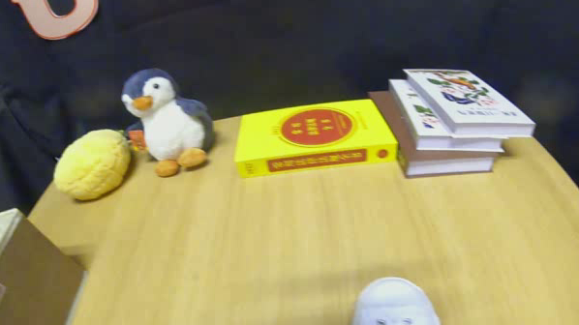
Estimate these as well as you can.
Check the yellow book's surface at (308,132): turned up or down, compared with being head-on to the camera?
up

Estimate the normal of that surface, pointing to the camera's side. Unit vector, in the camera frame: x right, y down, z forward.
x=-0.15, y=-0.77, z=-0.62

